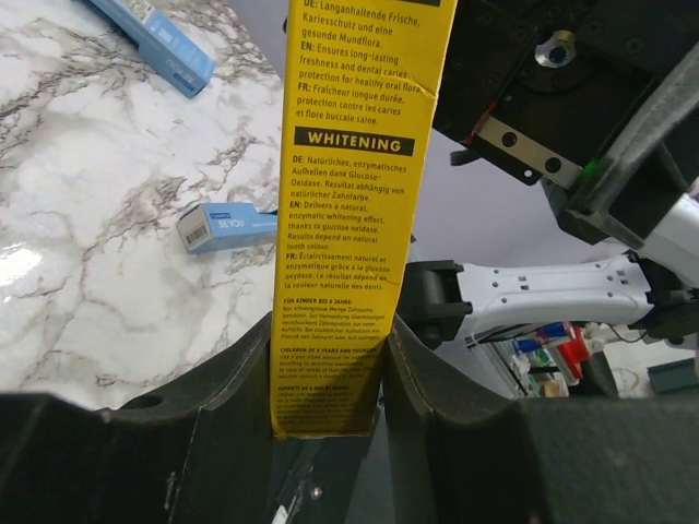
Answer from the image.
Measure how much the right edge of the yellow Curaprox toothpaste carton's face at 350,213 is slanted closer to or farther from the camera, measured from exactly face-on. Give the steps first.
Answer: Normal (right, down, forward): x=0.14, y=0.40, z=-0.91
Result: 9 degrees farther
